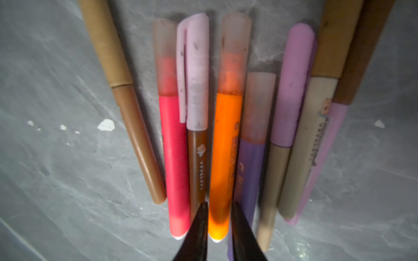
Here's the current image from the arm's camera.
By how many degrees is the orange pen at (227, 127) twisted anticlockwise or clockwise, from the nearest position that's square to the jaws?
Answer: clockwise by 5°
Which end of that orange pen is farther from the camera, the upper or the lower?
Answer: lower
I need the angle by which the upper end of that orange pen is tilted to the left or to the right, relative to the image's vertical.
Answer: right by 5°
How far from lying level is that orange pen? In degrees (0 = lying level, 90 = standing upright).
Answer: 3°
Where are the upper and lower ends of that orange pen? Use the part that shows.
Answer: (238, 12) and (217, 242)
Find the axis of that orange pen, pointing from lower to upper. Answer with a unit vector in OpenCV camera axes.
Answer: [0.07, -0.96, -0.26]
